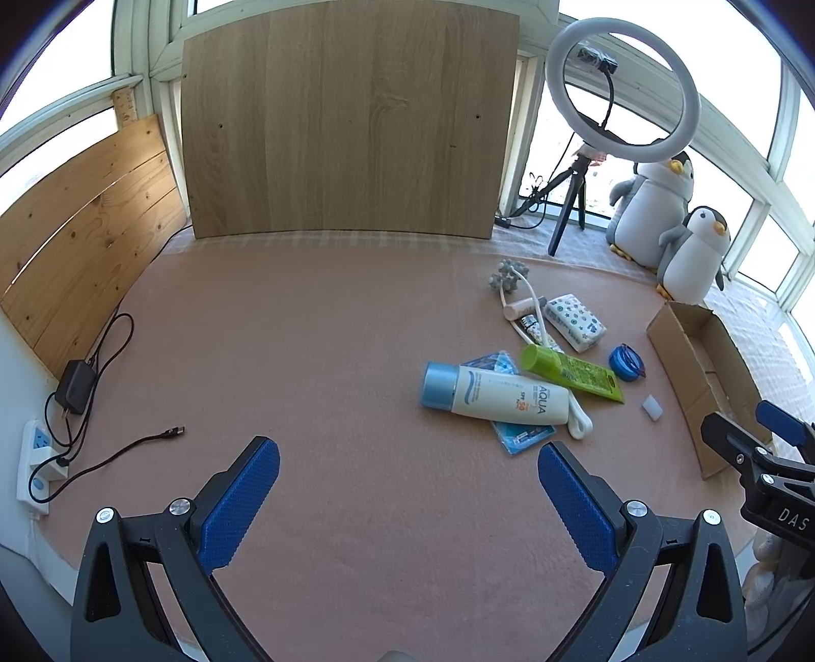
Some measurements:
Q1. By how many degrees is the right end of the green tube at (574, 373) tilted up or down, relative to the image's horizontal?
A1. 19 deg down

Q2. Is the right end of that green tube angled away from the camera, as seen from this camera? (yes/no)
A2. yes

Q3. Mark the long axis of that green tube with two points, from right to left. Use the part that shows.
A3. (627, 391) and (520, 355)

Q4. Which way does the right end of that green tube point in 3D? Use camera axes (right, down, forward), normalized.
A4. (0.93, 0.27, 0.26)

